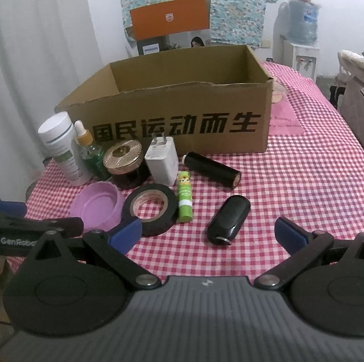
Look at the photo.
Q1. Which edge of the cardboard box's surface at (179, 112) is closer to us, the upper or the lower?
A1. Upper.

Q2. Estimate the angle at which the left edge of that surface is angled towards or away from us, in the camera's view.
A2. 10° away.

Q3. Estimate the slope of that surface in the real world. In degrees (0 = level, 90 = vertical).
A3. 88°.

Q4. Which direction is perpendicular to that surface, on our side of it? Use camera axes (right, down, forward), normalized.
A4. (-0.12, 0.78, -0.62)

